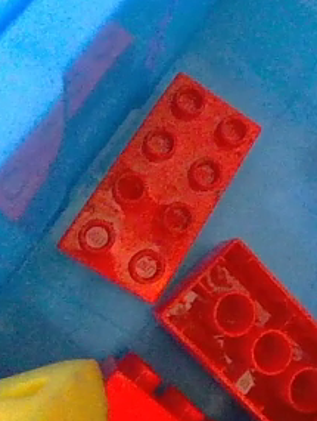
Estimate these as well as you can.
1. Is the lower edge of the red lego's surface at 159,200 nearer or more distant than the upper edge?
Nearer
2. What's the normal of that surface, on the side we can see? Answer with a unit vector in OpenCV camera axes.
x=0.14, y=-0.16, z=-0.98
